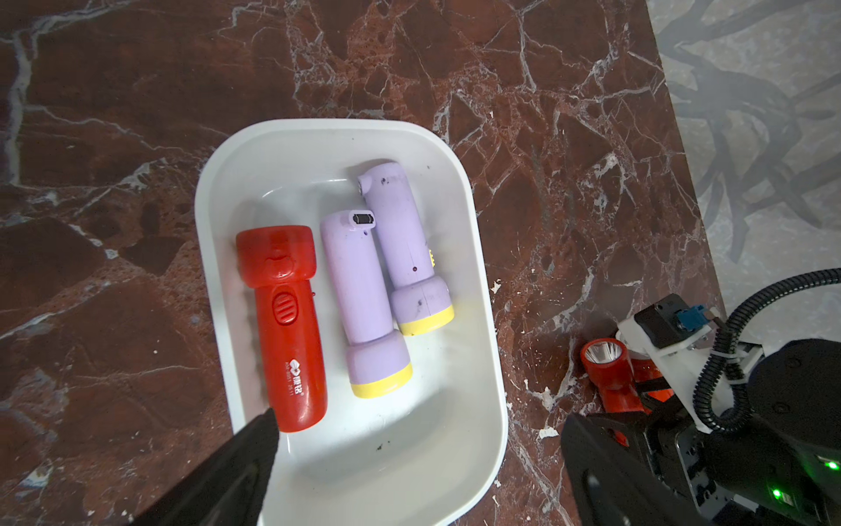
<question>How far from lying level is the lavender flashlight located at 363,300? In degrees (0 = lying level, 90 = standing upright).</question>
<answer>5°</answer>
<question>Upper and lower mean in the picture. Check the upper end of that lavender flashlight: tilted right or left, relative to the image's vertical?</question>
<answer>Left</answer>
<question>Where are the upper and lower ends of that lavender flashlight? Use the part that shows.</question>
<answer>339,212 and 388,393</answer>
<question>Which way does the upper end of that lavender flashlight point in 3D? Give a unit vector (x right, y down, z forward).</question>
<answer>x=-0.28, y=-0.96, z=0.02</answer>
